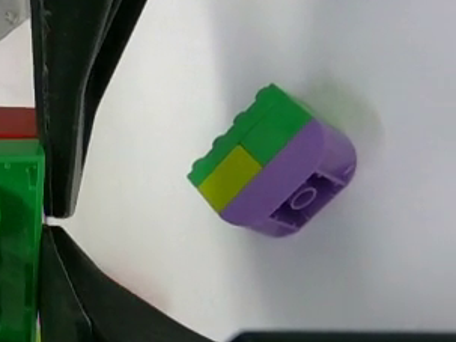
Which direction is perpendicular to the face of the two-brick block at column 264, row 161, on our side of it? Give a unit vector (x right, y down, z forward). x=-0.52, y=-0.24, z=-0.82
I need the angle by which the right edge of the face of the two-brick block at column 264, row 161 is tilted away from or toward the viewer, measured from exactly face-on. toward the viewer by 30 deg
